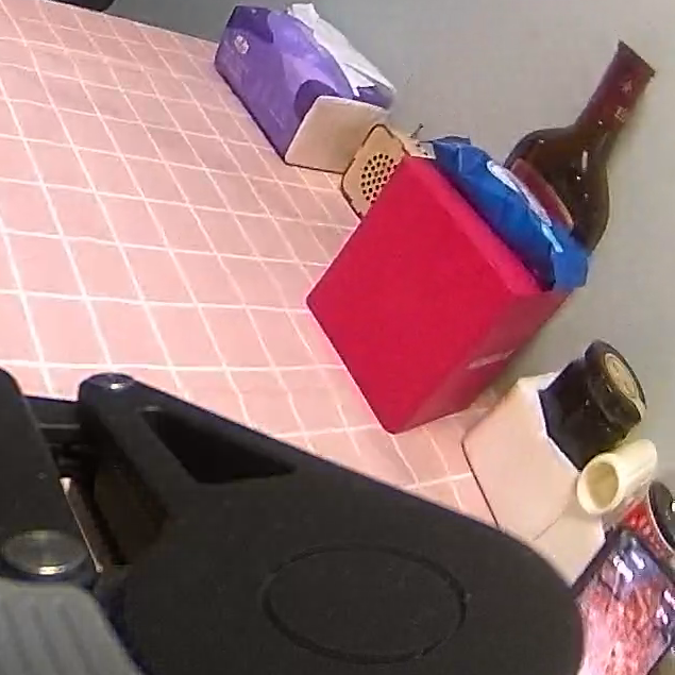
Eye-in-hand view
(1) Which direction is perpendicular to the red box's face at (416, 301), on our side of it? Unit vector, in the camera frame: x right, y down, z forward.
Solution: x=-0.59, y=0.07, z=-0.80
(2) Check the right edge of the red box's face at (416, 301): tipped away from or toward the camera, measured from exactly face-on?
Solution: toward the camera
